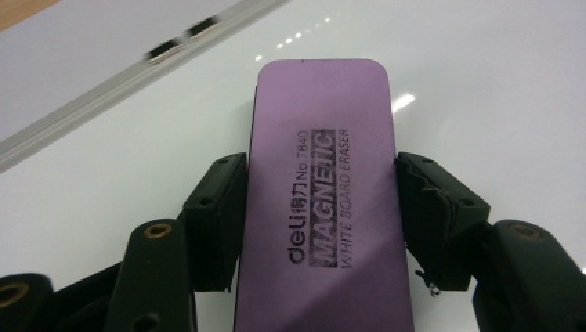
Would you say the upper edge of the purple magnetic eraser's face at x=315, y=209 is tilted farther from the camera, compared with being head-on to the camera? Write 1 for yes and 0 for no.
1

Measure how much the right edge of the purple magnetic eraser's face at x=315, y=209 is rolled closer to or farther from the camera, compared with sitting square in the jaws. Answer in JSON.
{"direction": "closer", "degrees": 3}

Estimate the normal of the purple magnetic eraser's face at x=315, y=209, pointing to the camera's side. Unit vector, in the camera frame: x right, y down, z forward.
(-0.06, -0.38, -0.92)

